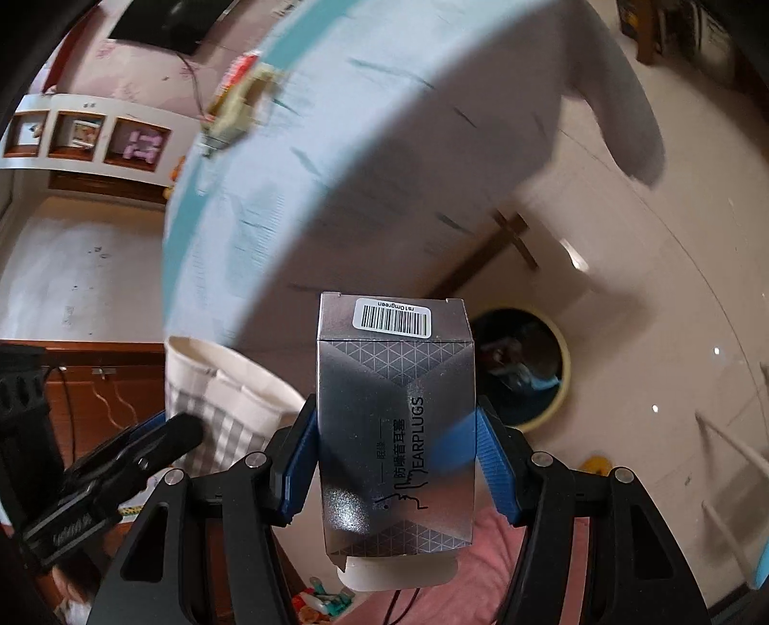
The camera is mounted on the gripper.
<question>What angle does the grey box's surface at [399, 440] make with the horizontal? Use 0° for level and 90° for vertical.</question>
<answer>43 deg</answer>
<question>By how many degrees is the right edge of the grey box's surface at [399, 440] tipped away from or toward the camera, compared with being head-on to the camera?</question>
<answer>away by 7 deg</answer>
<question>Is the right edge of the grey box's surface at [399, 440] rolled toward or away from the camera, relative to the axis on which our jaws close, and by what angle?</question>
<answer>away by 6 deg</answer>
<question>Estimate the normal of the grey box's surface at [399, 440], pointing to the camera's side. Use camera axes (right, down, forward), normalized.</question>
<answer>x=0.07, y=-0.26, z=-0.96</answer>
